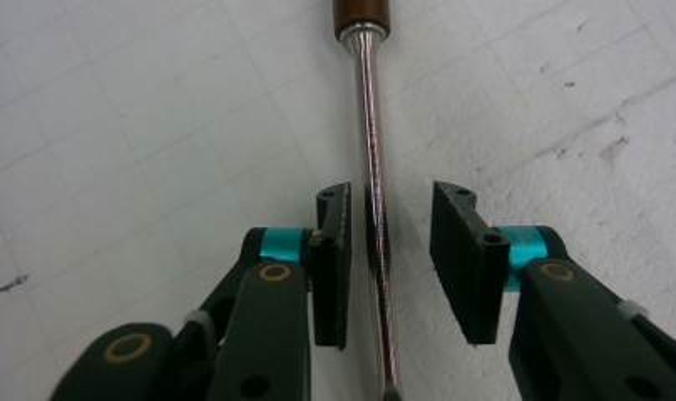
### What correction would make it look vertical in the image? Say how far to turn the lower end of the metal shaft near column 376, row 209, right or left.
turn it 5° left

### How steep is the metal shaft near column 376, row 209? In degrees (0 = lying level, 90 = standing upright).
1°

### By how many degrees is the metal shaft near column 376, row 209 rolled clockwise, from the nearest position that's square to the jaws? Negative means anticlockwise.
-5

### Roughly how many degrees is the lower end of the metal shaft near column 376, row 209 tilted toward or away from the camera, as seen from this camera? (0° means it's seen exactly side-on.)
4° toward the camera

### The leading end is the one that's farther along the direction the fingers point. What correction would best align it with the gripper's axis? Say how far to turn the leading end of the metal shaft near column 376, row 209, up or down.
turn it 68° down

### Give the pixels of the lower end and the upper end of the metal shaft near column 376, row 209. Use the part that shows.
column 390, row 400 and column 361, row 23

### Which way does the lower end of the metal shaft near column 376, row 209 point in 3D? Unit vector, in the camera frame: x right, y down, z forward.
(0.07, 0.99, -0.09)

